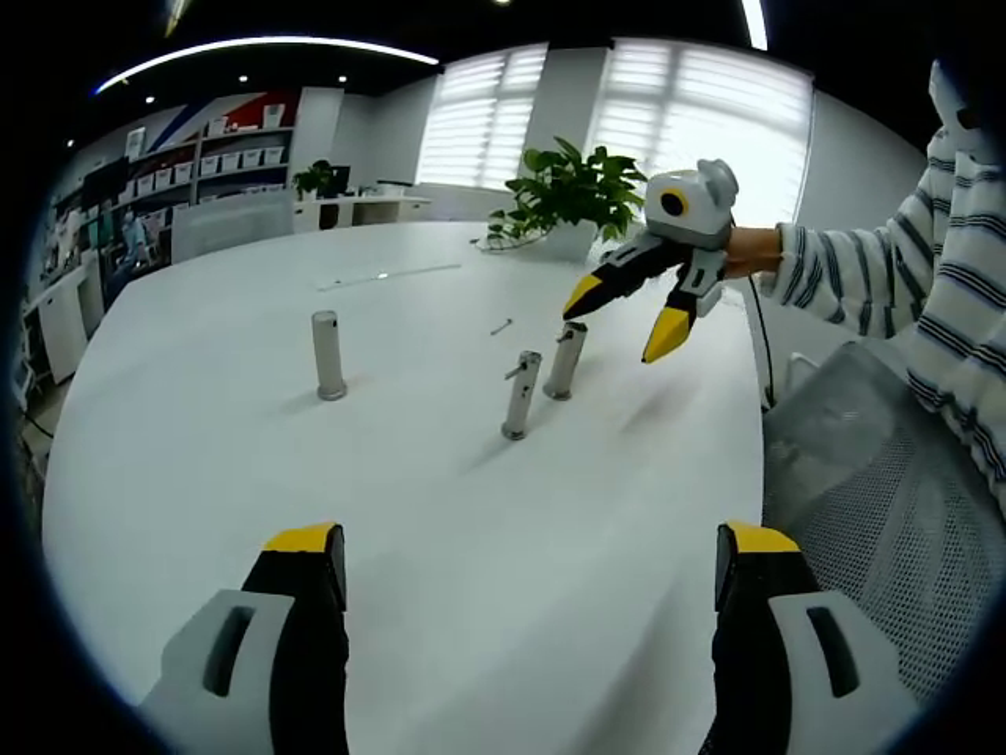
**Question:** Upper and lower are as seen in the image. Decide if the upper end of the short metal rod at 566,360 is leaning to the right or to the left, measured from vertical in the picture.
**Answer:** Right.

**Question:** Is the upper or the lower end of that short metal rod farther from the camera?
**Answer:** Lower.

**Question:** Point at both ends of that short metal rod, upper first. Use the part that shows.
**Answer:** 577,322 and 554,398

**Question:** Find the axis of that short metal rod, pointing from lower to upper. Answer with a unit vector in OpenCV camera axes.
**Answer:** x=0.17, y=-0.84, z=-0.52

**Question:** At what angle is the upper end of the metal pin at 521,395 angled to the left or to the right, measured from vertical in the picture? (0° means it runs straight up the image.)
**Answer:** 12° right.

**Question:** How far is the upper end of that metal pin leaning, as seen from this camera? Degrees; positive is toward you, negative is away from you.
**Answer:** 36

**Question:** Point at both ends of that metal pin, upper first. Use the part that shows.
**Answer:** 530,351 and 512,439

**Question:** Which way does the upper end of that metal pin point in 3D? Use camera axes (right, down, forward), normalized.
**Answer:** x=0.14, y=-0.83, z=-0.54

